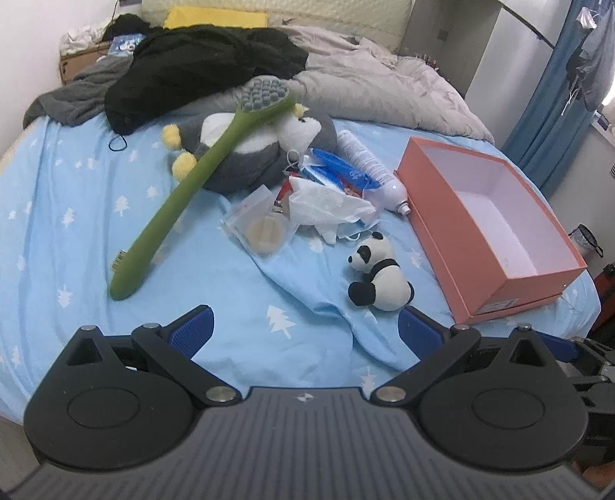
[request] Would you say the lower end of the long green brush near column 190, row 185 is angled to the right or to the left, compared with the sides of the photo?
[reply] Left.
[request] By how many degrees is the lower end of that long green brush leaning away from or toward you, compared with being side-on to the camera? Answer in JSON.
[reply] {"direction": "toward", "degrees": 25}
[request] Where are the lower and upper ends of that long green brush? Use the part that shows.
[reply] column 112, row 298 and column 284, row 84
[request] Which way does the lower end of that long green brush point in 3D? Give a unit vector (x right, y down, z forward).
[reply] [-0.44, 0.81, -0.38]
